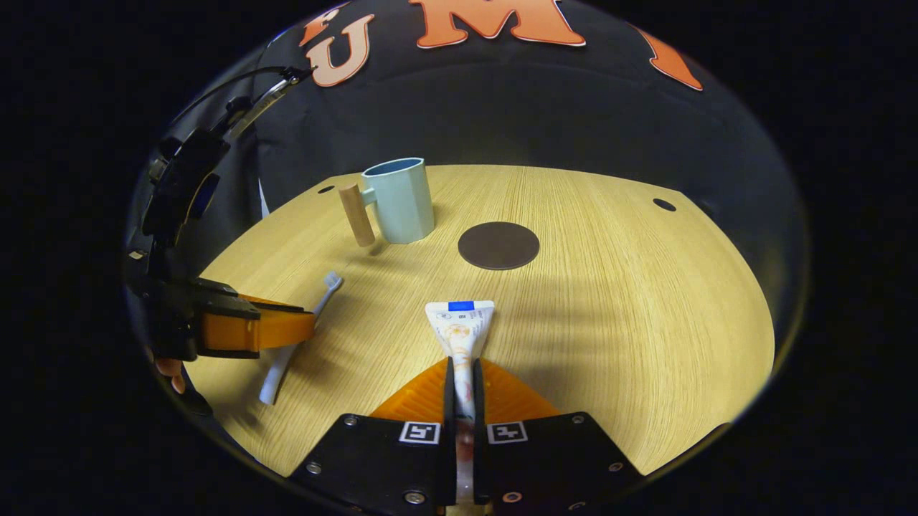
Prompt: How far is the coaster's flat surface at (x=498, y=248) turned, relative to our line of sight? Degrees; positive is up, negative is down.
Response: 49

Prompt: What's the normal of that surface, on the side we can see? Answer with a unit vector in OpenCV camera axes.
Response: (-0.12, -0.72, -0.69)

